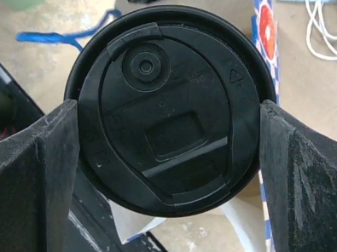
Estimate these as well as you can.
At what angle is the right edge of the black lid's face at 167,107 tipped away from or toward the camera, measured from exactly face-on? Toward by 3°
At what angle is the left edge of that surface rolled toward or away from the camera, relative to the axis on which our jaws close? Away by 2°
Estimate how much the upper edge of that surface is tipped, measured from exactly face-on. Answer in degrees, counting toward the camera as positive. 7
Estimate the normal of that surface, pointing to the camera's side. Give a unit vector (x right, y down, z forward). x=-0.05, y=0.17, z=-0.98
